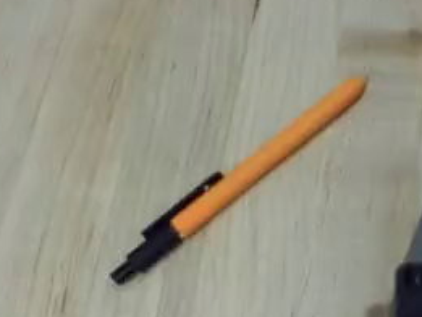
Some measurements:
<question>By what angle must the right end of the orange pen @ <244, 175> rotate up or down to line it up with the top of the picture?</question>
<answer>Turn it down by 38 degrees</answer>
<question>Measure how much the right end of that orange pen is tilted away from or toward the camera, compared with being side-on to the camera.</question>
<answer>Away by 6 degrees</answer>
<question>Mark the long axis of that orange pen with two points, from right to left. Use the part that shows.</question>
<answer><366, 80> and <111, 278></answer>
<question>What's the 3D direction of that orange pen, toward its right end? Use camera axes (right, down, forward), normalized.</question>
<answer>(0.78, -0.62, 0.07)</answer>
